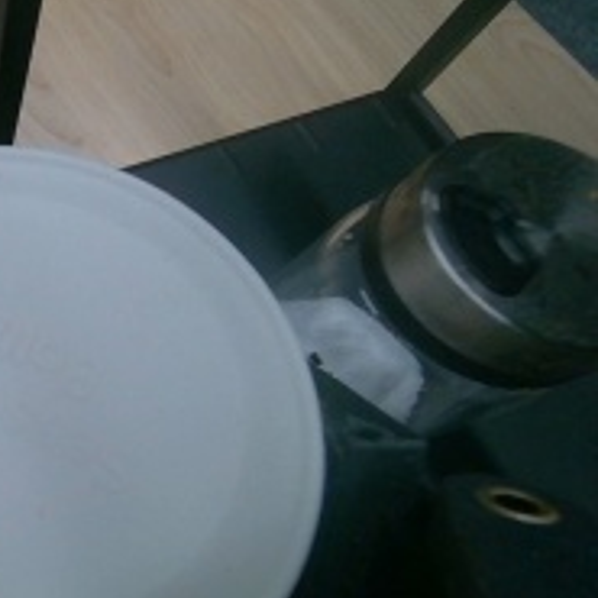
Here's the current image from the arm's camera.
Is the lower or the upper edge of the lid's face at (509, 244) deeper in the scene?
Upper
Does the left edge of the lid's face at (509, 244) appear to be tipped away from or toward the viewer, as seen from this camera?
Toward
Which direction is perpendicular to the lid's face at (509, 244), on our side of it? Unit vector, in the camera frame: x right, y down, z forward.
(0.47, -0.36, -0.81)
